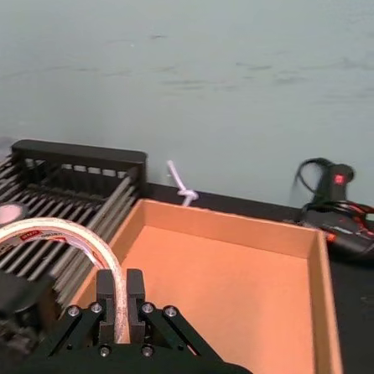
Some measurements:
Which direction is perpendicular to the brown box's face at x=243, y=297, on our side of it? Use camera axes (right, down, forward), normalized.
[0.01, -0.86, -0.51]
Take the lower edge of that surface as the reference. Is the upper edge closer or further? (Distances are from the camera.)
Further
